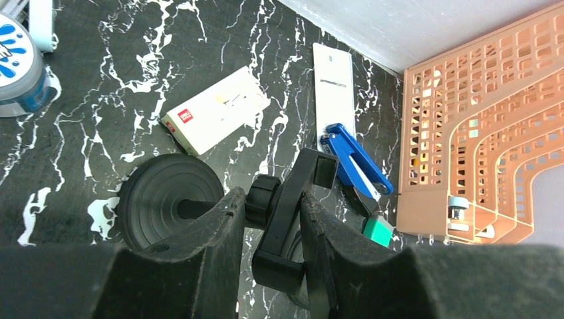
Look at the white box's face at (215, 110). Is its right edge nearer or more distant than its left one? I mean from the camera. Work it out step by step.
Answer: Normal (right, down, forward): (0.55, -0.09, -0.83)
Result: More distant.
